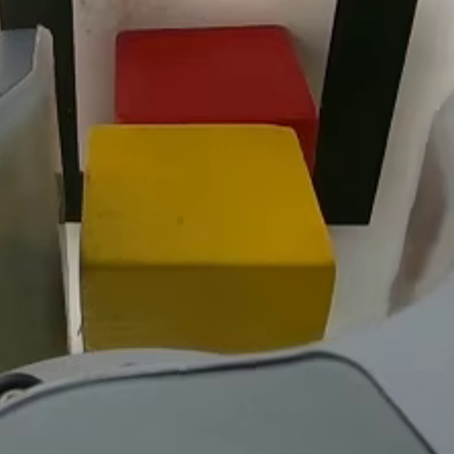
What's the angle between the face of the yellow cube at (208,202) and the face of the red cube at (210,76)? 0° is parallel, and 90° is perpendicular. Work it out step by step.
Normal (right, down, forward): (0.08, -0.72, -0.69)
Other normal: (0.06, -0.73, -0.68)
Result: 1°
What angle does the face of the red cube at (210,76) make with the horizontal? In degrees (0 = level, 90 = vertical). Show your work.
Normal (right, down, forward): (0.06, -0.73, -0.68)
Up: (0.10, 0.66, -0.75)
Result: 88°
